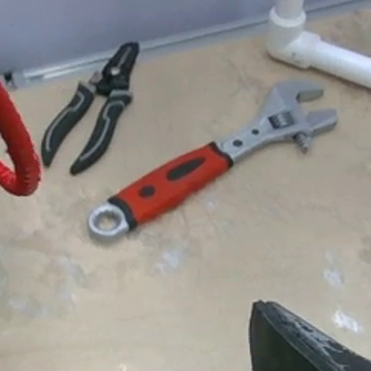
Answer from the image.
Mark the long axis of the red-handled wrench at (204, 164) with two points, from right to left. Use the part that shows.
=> (324, 92) and (89, 232)
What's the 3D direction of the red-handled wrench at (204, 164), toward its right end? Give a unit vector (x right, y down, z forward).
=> x=0.77, y=-0.47, z=0.43
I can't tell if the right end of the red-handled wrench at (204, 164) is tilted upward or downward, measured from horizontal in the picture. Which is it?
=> Up.
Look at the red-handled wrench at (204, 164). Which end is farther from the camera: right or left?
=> The right end.
